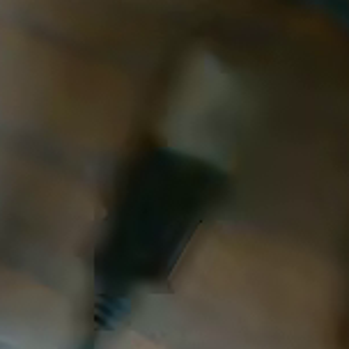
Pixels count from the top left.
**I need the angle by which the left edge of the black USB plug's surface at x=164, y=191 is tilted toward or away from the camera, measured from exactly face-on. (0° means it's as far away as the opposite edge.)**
toward by 5°

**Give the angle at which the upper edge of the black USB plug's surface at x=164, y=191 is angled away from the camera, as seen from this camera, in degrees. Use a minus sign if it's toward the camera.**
-5

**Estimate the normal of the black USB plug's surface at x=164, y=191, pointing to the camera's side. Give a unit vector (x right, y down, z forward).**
x=0.10, y=0.07, z=-0.99

